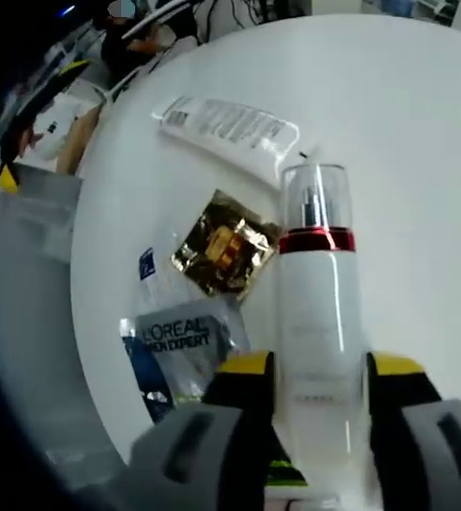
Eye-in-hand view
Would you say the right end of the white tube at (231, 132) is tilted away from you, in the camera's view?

No.

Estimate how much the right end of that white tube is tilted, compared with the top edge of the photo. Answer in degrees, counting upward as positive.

-21

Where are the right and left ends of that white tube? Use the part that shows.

(305, 164) and (156, 107)

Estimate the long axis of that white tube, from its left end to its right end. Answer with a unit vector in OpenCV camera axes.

[0.78, 0.50, -0.37]

